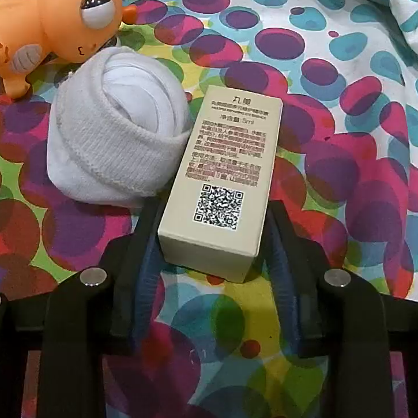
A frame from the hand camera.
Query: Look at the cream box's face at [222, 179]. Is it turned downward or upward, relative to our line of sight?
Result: up
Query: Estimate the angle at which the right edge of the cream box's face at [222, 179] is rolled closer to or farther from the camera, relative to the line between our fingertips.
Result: 3 degrees farther
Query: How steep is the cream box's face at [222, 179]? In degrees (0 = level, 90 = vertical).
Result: 4 degrees
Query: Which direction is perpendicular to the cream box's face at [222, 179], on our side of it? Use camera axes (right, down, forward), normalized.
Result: [0.05, -0.36, -0.93]
